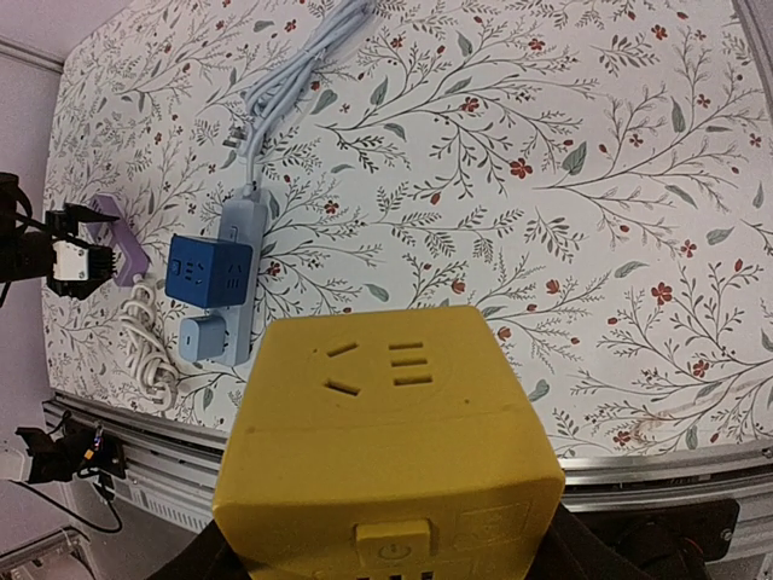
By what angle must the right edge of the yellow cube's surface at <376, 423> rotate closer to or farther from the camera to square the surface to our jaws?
Turn it 1 degree farther from the camera
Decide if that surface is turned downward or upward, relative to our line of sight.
Up
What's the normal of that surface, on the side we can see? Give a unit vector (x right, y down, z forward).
x=-0.05, y=-0.88, z=-0.48
